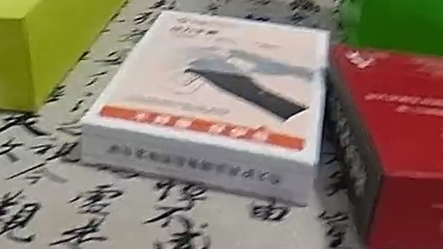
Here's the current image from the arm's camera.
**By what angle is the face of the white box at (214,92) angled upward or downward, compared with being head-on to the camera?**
61° upward

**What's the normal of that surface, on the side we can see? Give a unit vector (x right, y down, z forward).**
[0.07, -0.85, -0.53]

